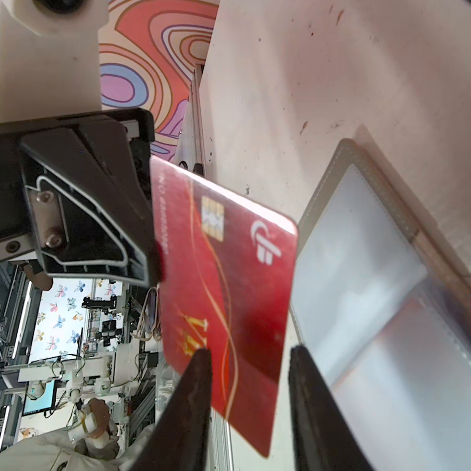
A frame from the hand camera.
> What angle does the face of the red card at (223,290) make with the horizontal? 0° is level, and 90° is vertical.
35°
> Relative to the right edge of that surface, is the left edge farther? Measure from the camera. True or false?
true
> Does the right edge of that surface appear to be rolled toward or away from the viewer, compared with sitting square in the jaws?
toward the viewer
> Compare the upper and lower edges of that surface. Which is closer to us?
the upper edge
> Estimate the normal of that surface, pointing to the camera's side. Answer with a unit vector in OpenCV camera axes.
[-0.66, 0.37, -0.66]
